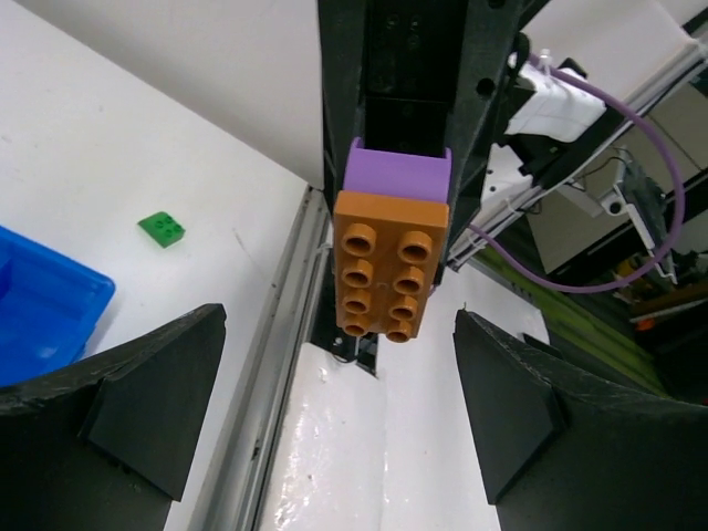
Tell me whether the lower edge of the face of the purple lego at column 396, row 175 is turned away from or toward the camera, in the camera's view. Toward.
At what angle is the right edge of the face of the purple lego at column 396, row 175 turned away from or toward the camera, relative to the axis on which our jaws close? 2° toward.
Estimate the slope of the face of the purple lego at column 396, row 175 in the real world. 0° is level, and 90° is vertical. 43°.
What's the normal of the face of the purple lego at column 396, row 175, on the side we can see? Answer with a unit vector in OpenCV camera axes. (-0.04, -0.34, -0.94)
